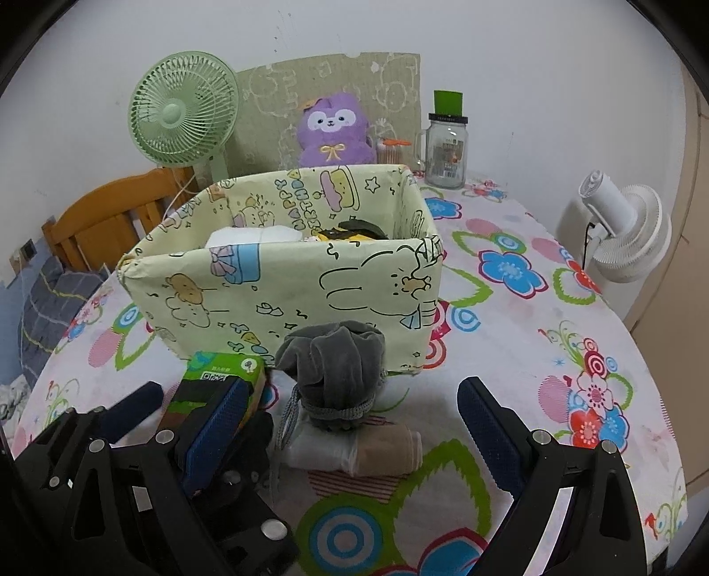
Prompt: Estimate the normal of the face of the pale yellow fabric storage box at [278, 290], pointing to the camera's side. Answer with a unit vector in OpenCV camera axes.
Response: [-0.05, 0.64, -0.77]

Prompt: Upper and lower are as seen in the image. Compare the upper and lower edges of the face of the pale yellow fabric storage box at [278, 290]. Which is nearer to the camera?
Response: The upper edge.

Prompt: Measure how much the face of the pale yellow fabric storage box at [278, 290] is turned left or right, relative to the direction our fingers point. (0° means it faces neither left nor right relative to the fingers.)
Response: Left by 4 degrees.

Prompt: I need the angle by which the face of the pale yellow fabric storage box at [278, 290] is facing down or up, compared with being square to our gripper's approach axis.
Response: Down by 28 degrees.

